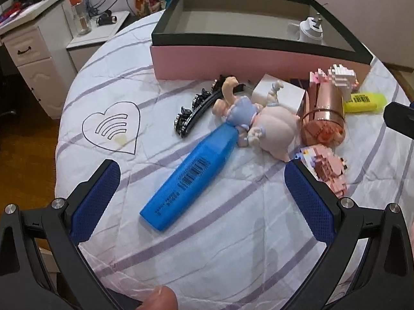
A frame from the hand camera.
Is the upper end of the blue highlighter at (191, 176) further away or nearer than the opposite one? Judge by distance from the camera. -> Further away.
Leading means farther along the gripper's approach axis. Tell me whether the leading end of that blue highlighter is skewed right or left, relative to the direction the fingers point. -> Right.
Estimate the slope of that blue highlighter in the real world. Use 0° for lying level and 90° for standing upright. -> 0 deg.
